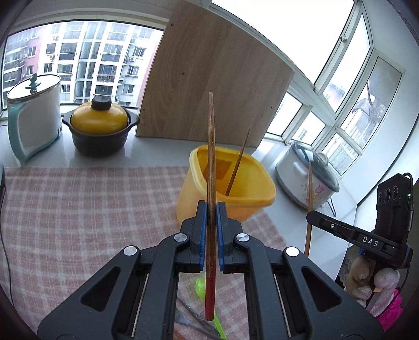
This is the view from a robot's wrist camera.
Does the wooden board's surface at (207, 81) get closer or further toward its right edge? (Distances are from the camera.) further
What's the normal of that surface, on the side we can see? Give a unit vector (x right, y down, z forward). (0.47, 0.63, -0.63)
